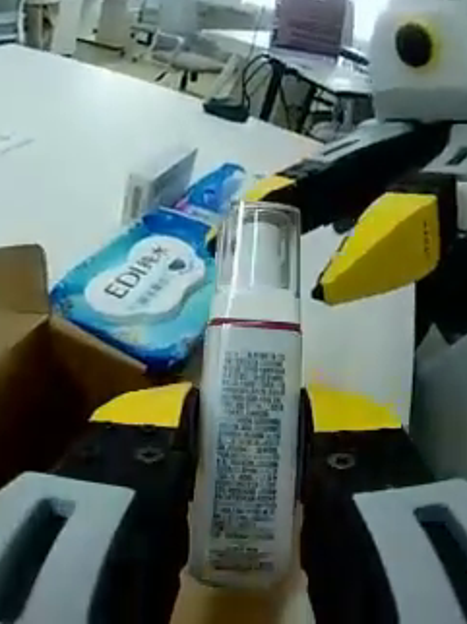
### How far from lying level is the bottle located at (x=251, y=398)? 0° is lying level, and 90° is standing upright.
28 deg

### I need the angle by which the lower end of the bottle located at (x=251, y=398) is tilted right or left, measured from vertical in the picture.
Left by 4 deg

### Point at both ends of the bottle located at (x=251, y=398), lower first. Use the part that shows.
(x=237, y=588) and (x=263, y=202)

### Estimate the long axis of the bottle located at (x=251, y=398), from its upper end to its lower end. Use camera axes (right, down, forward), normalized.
x=-0.08, y=0.95, z=-0.30

